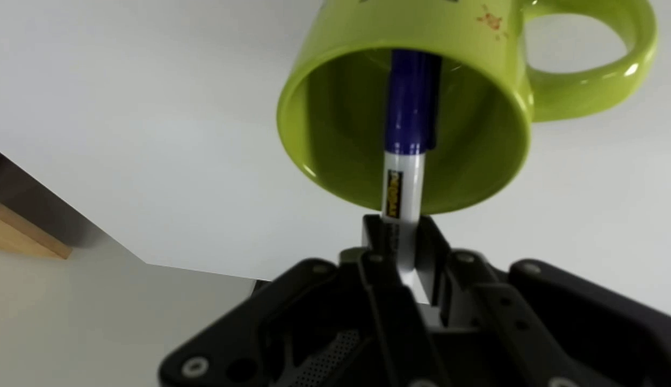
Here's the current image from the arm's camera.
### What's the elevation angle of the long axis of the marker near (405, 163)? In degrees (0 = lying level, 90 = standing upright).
37 degrees

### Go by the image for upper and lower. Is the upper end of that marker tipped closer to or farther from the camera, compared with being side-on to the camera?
Closer

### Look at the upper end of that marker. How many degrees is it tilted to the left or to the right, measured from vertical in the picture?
Right by 5 degrees

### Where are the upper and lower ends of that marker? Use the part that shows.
(416, 50) and (395, 270)

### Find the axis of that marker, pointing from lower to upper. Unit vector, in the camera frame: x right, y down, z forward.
(0.04, -0.95, -0.31)

